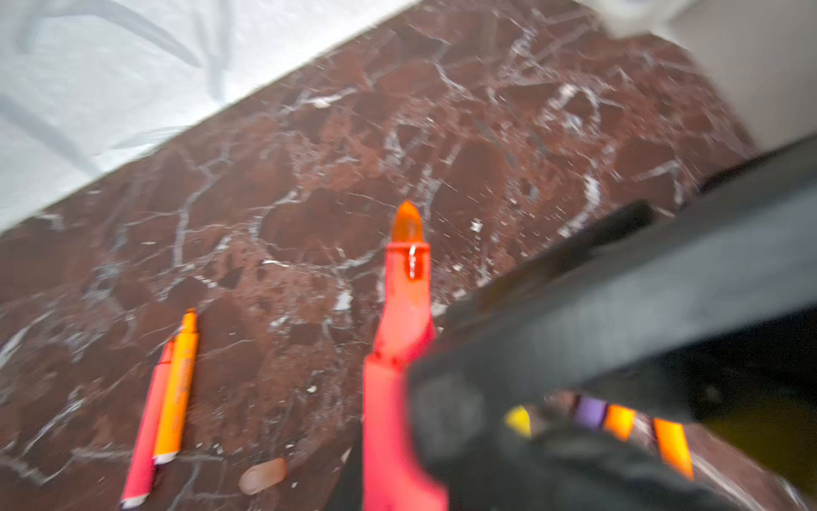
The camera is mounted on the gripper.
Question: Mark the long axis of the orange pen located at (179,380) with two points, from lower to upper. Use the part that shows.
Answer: (164,463) and (192,308)

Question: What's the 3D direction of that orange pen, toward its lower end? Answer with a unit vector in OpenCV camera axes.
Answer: [0.17, 0.87, -0.47]

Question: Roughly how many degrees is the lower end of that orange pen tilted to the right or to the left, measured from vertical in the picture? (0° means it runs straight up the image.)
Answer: 10° left.

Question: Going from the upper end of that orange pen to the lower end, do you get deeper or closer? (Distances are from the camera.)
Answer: Closer.

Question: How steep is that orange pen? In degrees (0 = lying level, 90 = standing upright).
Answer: 1°.

